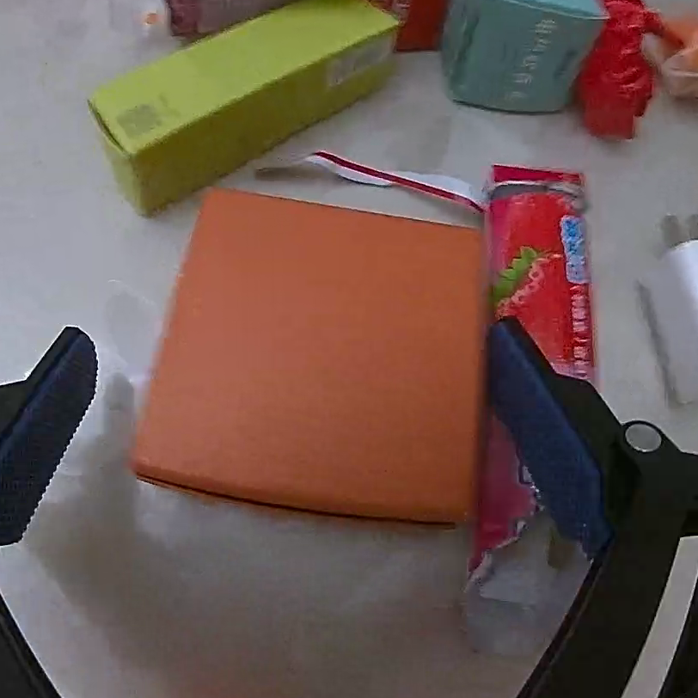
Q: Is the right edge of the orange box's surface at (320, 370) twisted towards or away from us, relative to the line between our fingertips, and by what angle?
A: 1 degree away.
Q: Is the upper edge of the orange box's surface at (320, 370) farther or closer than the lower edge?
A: Farther.
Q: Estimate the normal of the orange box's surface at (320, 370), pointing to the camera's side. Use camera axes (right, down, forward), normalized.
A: (0.14, -0.30, -0.94)
